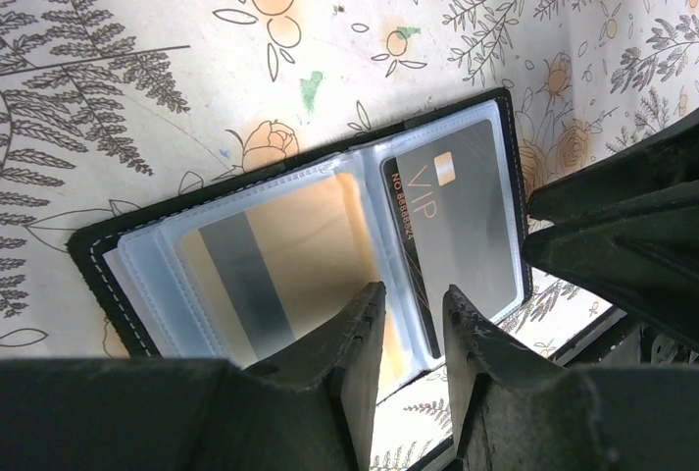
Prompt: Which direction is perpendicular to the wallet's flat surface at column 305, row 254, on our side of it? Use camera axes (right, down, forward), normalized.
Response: x=0.42, y=0.21, z=-0.88

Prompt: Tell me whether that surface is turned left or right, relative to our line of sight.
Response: right

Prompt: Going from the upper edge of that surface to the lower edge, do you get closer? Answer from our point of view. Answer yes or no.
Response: no

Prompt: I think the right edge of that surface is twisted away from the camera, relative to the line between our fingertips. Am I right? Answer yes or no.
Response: yes

